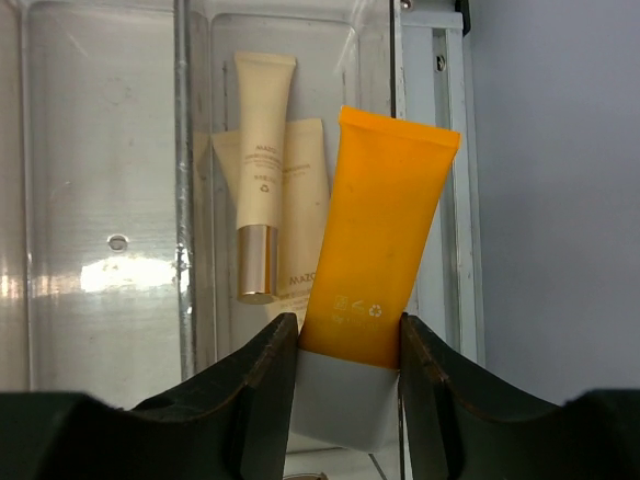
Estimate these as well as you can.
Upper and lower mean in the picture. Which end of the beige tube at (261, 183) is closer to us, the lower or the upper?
Lower.
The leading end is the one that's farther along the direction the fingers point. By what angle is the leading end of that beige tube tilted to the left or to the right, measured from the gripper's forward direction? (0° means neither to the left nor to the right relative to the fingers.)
Left by 2°.
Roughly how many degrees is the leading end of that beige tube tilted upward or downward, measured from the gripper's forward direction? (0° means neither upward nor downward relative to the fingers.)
Up by 21°.
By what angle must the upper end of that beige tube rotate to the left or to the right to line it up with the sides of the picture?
Turn it left by 2°.
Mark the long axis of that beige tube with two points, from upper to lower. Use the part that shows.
(266, 52) and (256, 303)
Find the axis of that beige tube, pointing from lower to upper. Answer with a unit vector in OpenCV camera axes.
[-0.01, -0.92, 0.39]
